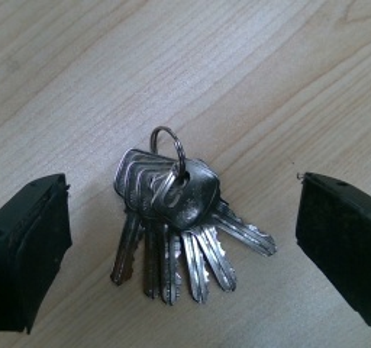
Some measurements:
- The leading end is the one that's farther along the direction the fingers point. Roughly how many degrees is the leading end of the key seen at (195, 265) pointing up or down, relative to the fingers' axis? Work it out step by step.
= Ends: upper (188, 231); lower (203, 302)
Axis, lower to upper (right, down, forward): x=-0.21, y=-0.98, z=0.00
Fingers: x=-0.11, y=-0.30, z=0.95
Result: Up by 71 degrees.
